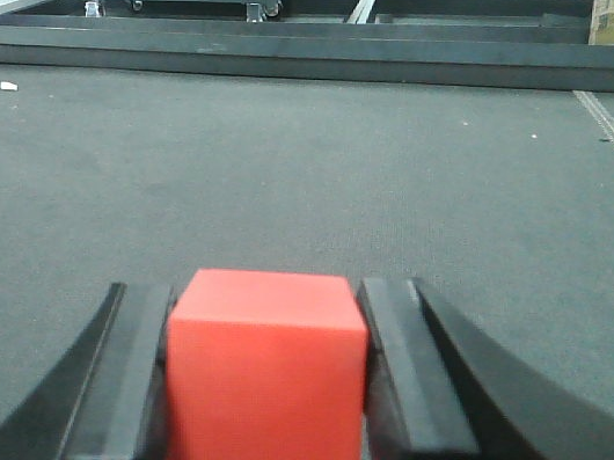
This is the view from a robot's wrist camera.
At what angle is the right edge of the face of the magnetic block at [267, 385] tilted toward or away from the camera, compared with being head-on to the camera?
2° away
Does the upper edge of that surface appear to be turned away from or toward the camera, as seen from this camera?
Toward
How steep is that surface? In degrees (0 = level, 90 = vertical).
72°
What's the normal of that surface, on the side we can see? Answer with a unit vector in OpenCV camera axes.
x=0.11, y=0.27, z=-0.96
